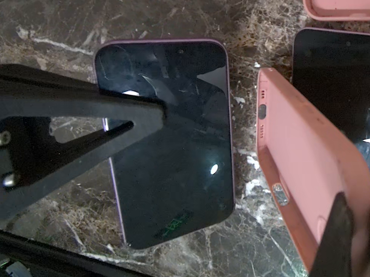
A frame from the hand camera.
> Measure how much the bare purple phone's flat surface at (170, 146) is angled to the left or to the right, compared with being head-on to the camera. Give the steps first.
Normal (right, down, forward): [-0.07, 0.47, -0.88]
Result: to the left by 7 degrees
